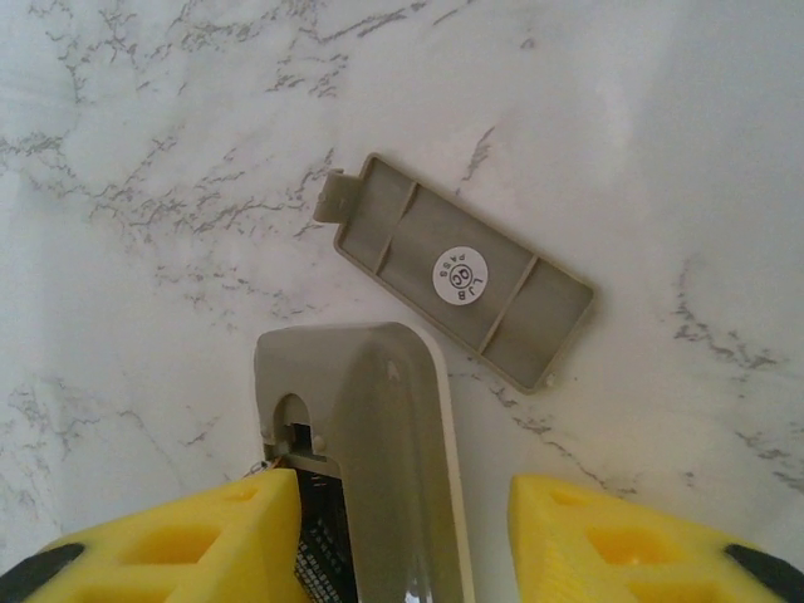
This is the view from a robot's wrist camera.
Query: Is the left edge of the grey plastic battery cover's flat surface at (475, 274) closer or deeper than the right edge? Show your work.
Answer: Normal (right, down, forward): x=-0.56, y=0.11, z=-0.82
Result: Deeper
